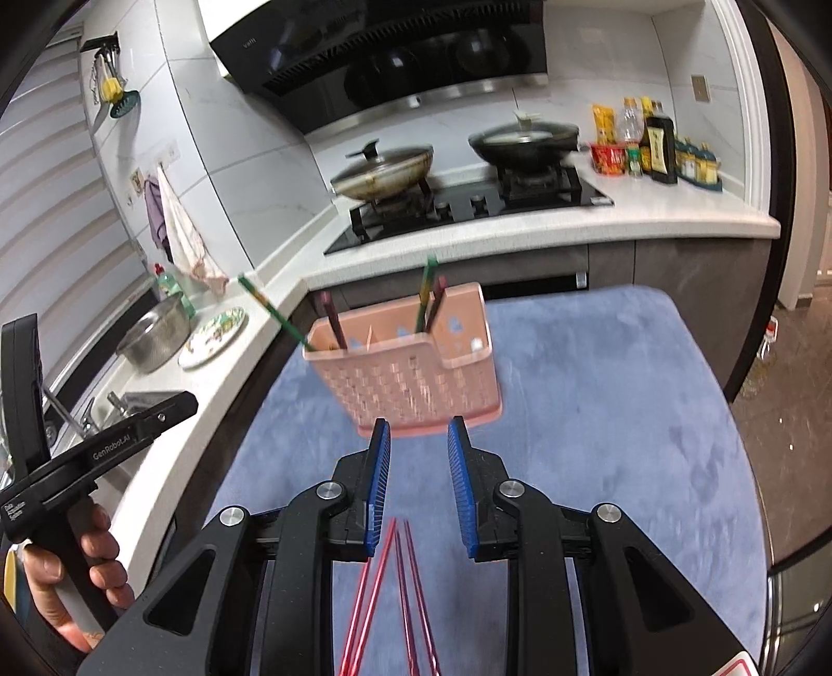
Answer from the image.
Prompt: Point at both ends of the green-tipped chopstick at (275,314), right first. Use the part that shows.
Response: (314,351) and (238,275)

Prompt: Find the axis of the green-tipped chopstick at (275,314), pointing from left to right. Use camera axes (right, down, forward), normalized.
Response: (0.47, 0.62, 0.62)

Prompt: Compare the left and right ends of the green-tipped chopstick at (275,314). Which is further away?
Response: the right end

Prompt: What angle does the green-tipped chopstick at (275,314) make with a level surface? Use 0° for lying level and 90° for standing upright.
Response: 78 deg

